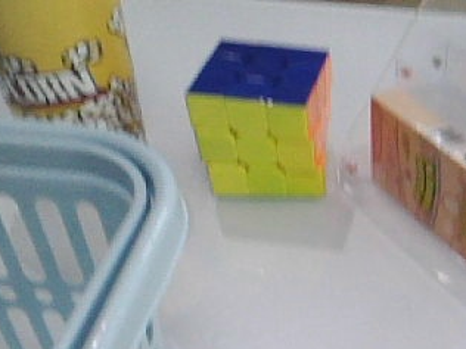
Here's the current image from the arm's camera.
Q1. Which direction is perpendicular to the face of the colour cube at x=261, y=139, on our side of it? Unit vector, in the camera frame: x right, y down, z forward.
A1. x=-0.21, y=0.63, z=-0.75

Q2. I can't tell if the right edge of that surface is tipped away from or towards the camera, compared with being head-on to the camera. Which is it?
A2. Towards the camera

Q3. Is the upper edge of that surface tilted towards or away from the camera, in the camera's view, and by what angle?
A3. Towards the camera by 37°

